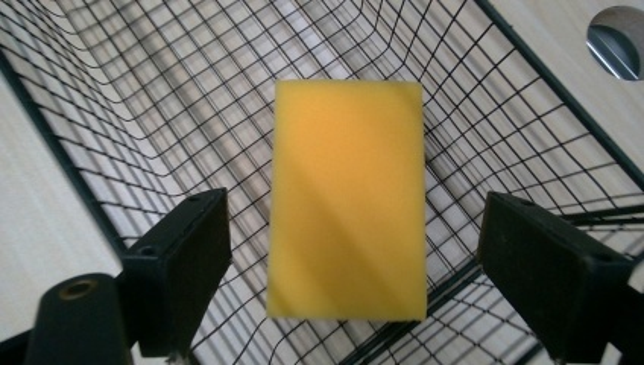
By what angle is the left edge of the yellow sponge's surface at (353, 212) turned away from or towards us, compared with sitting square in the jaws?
0°

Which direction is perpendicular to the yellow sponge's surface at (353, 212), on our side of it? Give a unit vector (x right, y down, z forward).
x=0.01, y=-0.16, z=-0.99

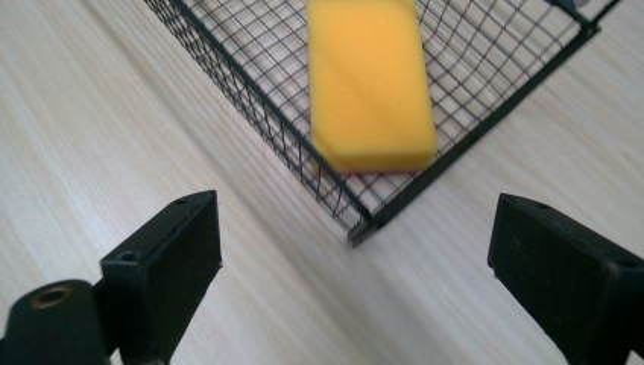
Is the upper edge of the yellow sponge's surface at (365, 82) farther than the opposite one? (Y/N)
Y

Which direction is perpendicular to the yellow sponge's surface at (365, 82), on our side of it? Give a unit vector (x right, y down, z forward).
x=0.04, y=-0.28, z=-0.96

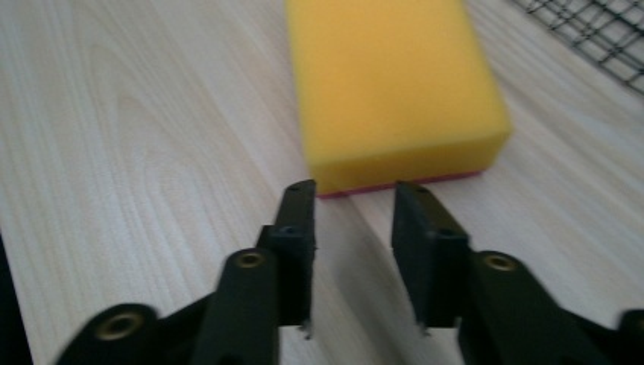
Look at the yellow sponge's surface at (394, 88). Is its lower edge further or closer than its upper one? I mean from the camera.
closer

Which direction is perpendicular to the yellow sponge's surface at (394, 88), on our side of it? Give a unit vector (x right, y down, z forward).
x=-0.10, y=-0.35, z=-0.93

